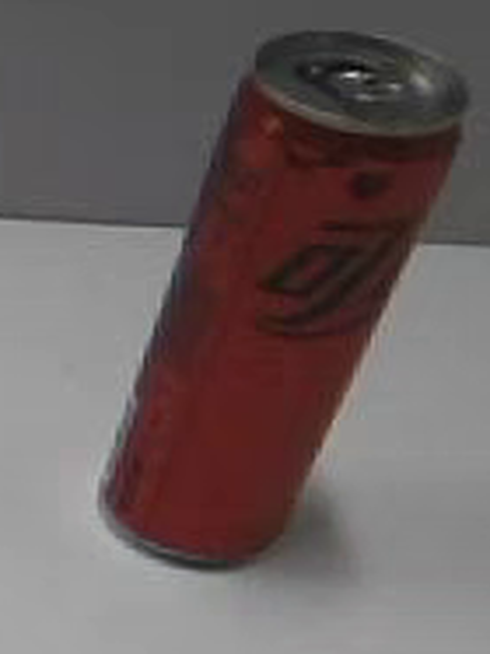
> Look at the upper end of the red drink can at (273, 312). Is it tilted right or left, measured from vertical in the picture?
right
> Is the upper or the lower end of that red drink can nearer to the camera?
upper
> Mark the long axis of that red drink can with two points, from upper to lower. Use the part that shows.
(383, 39) and (172, 559)
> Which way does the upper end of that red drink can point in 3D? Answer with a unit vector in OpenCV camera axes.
x=0.26, y=-0.80, z=-0.54
